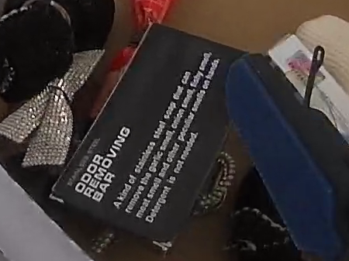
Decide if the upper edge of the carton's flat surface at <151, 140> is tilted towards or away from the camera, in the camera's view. away
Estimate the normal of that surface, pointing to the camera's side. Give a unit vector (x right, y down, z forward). x=0.06, y=-0.34, z=-0.94
